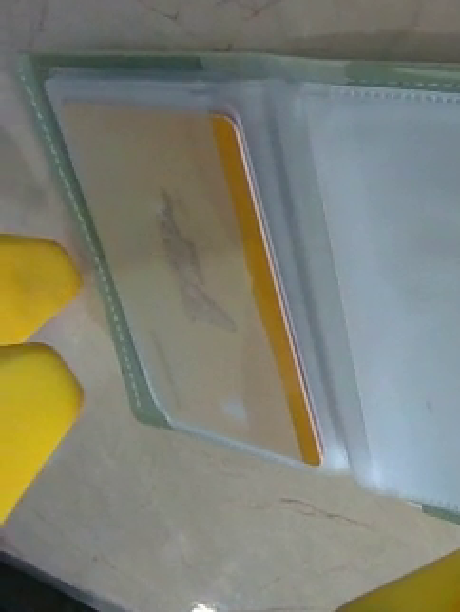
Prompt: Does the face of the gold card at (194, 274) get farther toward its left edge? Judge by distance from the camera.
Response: yep

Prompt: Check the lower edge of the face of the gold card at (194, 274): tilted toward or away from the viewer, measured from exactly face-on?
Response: away from the viewer

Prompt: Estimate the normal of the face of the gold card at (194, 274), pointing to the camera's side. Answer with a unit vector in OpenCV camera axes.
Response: x=-0.73, y=0.43, z=-0.53

